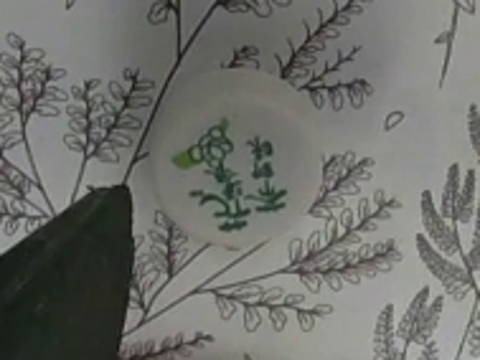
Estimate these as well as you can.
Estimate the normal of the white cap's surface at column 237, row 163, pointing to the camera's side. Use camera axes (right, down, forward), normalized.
(0.01, 0.45, -0.89)
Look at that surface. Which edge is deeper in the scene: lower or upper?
lower
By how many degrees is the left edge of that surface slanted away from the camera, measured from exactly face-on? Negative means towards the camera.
0
